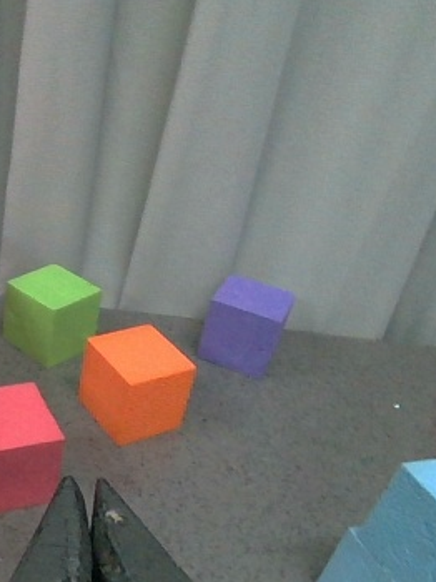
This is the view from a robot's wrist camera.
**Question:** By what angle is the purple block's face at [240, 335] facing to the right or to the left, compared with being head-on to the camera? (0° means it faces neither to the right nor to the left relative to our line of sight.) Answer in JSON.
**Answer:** {"direction": "left", "degrees": 18}

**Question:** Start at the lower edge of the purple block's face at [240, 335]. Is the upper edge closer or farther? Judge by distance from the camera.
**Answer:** Closer.

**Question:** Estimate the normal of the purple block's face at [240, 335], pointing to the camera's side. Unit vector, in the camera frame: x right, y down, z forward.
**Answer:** [-0.30, 0.40, -0.87]

